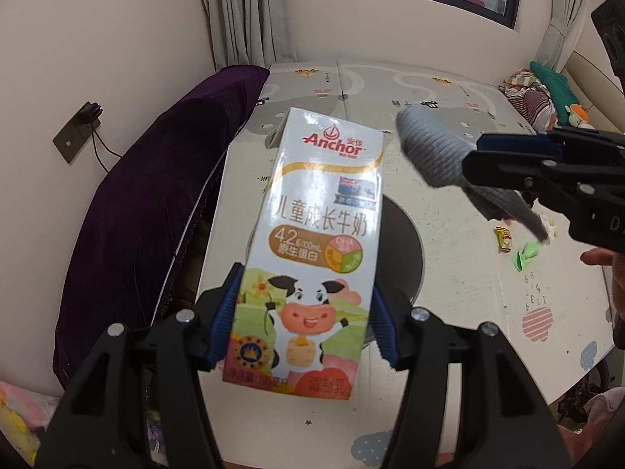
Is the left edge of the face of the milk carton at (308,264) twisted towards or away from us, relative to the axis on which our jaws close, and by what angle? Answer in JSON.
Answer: {"direction": "towards", "degrees": 6}
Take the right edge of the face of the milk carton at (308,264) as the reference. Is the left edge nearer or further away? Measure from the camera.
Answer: Nearer.
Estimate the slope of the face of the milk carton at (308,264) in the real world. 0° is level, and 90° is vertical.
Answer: 20°.
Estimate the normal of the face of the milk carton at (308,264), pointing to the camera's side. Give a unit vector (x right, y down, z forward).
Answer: x=0.16, y=-0.22, z=-0.96
